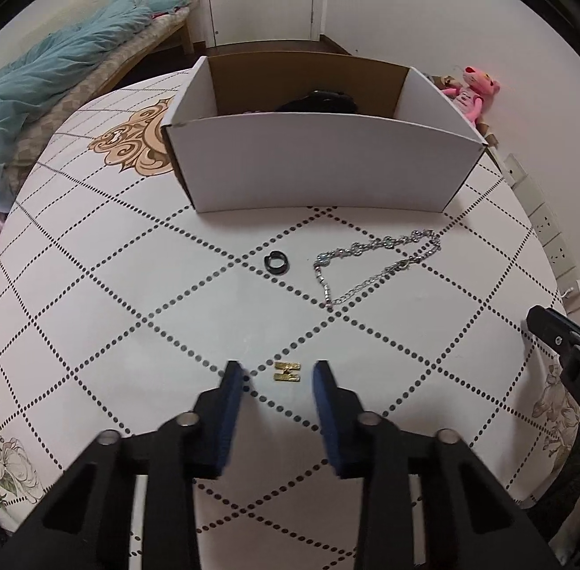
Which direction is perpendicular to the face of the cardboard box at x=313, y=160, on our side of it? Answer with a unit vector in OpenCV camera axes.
(0.08, 0.92, -0.39)
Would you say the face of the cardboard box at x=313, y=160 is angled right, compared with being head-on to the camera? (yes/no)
yes
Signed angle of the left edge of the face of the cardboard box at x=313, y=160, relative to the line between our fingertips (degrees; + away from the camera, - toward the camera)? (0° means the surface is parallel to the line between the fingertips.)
-3
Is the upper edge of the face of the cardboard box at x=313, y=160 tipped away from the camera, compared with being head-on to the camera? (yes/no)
no
